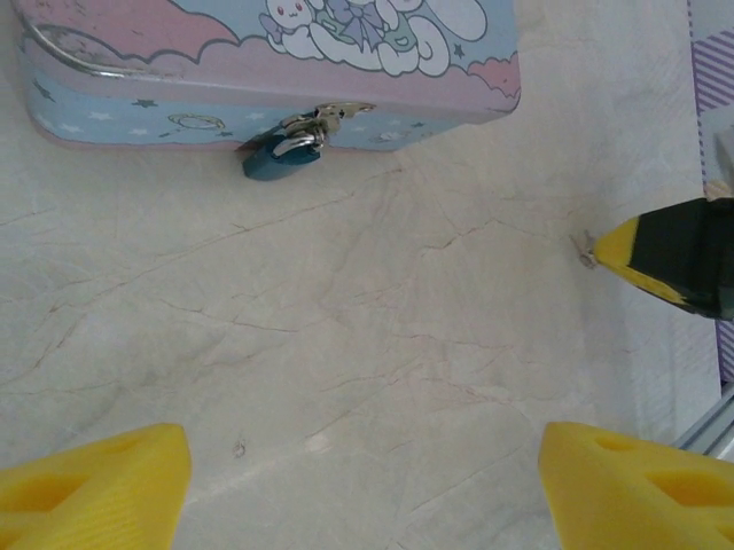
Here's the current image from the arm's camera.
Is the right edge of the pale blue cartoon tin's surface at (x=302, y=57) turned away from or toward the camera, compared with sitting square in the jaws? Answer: Away.
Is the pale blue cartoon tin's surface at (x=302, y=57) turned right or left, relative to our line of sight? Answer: Right.
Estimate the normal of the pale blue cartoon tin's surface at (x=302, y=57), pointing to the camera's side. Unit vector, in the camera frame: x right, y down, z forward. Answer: (0.61, -0.02, -0.80)
